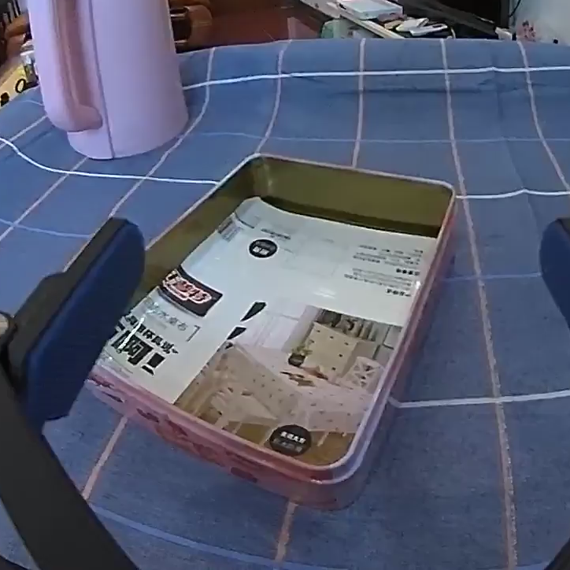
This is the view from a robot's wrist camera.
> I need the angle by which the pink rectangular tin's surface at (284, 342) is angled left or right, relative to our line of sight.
7 degrees left
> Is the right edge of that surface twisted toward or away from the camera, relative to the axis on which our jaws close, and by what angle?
2 degrees toward
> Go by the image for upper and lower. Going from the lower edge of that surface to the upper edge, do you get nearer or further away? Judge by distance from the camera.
further away
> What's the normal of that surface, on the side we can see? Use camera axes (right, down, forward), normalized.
x=-0.09, y=-0.70, z=-0.70
